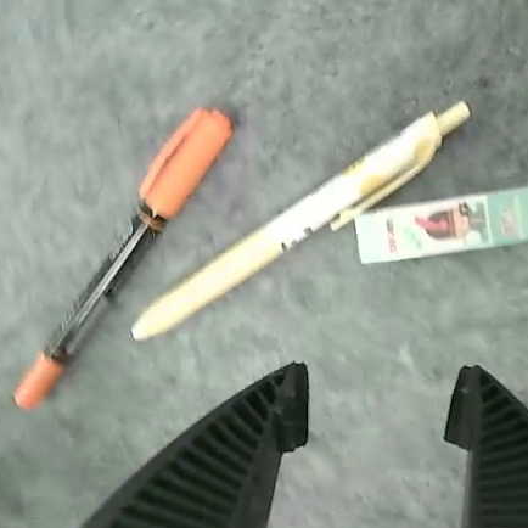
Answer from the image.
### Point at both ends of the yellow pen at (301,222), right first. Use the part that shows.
(471,112) and (130,333)

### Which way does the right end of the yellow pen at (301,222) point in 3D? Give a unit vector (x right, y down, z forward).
[0.80, -0.52, -0.31]

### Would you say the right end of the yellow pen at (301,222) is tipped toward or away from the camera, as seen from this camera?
toward

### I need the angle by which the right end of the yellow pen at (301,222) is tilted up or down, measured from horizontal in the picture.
33 deg up

